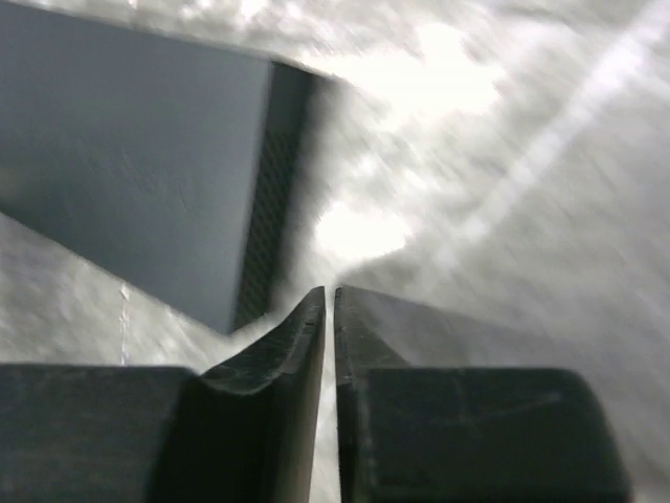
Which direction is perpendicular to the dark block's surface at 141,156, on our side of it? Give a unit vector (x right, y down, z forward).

x=-0.46, y=0.21, z=-0.86

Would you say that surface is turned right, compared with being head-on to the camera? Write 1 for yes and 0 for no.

0

